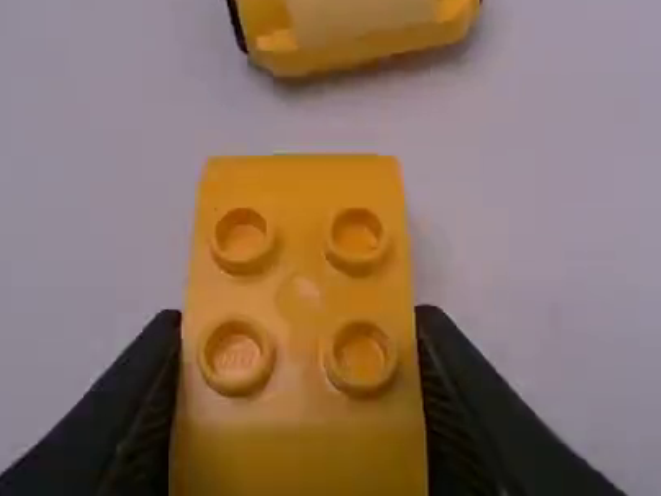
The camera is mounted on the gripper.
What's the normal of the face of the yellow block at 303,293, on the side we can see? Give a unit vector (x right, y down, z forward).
x=0.02, y=-0.39, z=-0.92
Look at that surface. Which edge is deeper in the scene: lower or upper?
upper
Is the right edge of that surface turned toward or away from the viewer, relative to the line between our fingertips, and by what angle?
0 degrees
